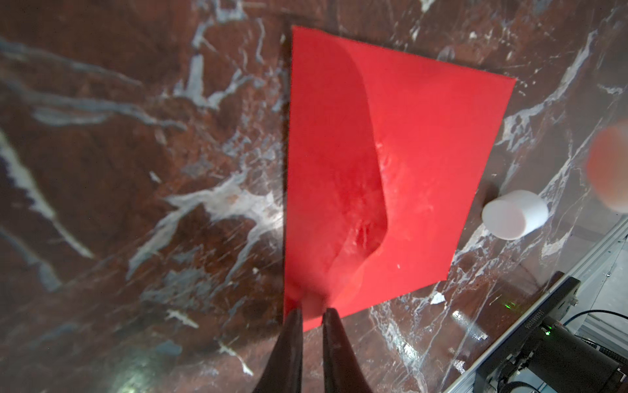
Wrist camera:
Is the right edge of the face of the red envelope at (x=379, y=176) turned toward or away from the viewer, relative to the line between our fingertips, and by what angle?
Away by 25 deg.
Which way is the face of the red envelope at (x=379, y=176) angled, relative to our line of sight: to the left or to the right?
Right.
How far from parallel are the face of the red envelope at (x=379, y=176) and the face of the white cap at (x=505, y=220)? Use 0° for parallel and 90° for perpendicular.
88 deg.
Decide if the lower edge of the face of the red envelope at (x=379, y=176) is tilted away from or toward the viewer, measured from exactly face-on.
Away.
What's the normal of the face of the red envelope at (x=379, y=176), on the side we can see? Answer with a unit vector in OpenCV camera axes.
x=0.42, y=0.34, z=-0.84
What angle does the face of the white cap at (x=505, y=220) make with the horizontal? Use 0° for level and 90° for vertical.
89 deg.
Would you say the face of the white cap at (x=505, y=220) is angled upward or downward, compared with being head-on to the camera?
Down.
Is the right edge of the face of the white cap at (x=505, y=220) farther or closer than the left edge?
Closer.
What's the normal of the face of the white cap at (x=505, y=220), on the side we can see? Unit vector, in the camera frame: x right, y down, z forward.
x=-0.89, y=0.23, z=-0.39
